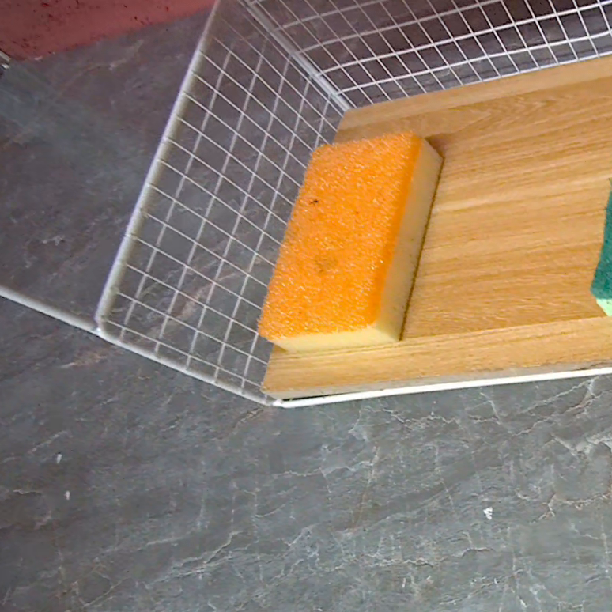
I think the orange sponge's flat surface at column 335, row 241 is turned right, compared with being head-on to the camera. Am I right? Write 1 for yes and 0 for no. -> 0
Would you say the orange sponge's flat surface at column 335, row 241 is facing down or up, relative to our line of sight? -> Up
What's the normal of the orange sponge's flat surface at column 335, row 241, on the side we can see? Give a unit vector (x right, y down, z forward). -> x=-0.70, y=-0.48, z=-0.52
